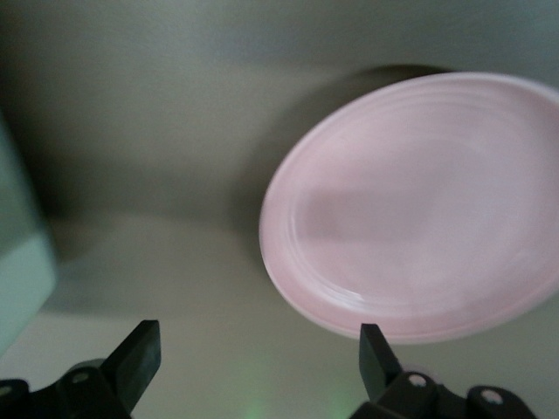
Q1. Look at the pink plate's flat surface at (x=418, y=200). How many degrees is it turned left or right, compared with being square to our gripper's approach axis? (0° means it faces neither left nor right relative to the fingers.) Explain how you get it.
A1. Normal (right, down, forward): x=-0.06, y=0.56, z=-0.82
Fingers: x=0.01, y=-0.08, z=1.00
Result: 4° left.

